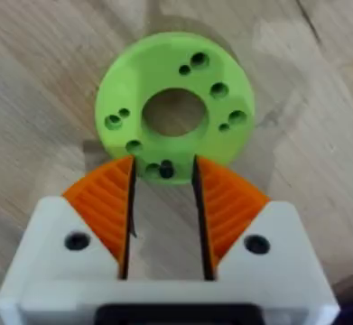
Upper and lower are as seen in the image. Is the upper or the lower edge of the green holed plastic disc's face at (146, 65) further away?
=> The lower edge.
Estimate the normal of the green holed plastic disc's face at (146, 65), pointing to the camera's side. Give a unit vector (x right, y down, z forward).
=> (0.03, 0.51, -0.86)
